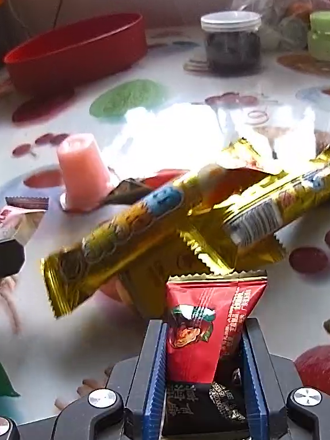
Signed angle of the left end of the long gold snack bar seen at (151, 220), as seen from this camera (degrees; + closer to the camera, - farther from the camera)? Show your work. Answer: Ends: left (42, 295); right (264, 148)
Axis, right to left (right, down, forward): x=-0.83, y=0.55, z=-0.08
Result: 3
